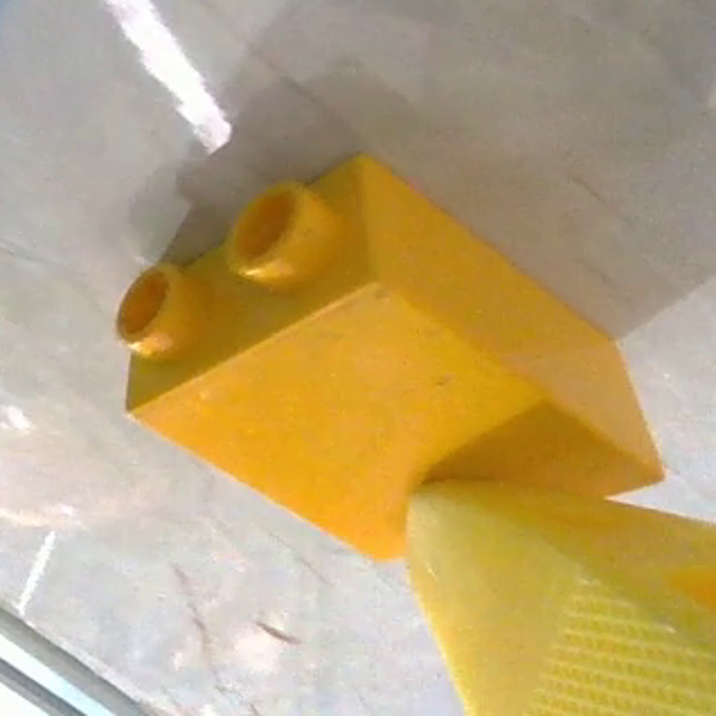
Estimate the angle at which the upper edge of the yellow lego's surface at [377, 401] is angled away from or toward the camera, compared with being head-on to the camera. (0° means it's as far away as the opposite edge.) 56 degrees toward
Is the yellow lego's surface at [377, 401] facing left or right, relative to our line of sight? Right
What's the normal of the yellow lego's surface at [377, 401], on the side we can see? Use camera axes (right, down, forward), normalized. [0.10, 0.80, -0.59]
